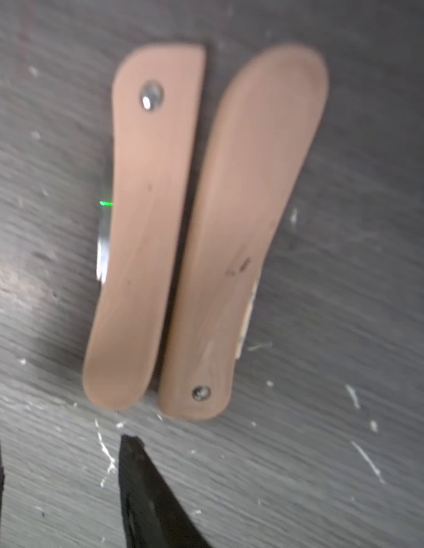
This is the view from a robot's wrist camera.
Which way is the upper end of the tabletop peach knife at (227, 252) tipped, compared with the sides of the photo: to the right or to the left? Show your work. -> Ends: upper (281, 44); lower (183, 422)
Result: to the right
